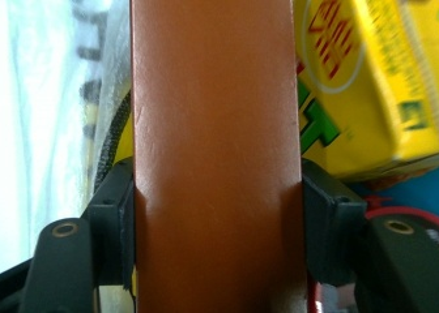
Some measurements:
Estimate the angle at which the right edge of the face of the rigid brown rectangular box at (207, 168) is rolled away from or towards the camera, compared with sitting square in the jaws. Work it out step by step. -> Normal (right, down, forward): [0.12, 0.00, -0.99]
Line between the fingertips: [0.99, 0.01, 0.12]
Result: 0 deg.
